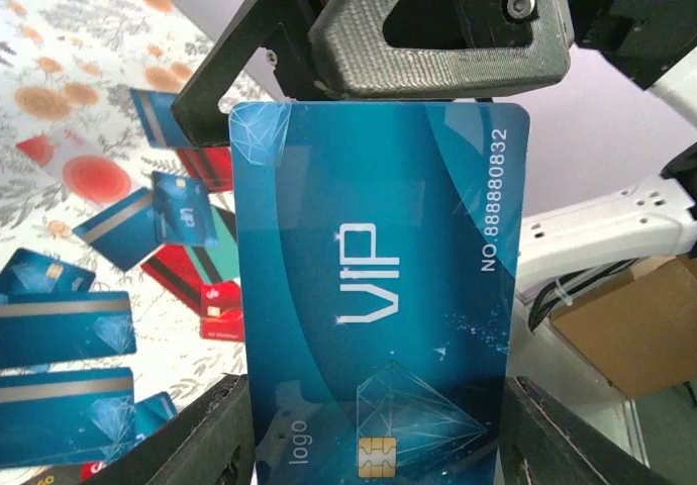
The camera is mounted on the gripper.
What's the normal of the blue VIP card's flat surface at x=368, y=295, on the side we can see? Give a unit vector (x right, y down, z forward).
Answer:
x=-0.02, y=0.25, z=-0.97
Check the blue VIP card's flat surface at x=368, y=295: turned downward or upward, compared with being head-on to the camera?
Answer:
down
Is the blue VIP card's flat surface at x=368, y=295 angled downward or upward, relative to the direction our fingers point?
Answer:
up
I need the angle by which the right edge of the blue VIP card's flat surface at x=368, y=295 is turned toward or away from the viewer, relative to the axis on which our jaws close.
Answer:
away by 3°
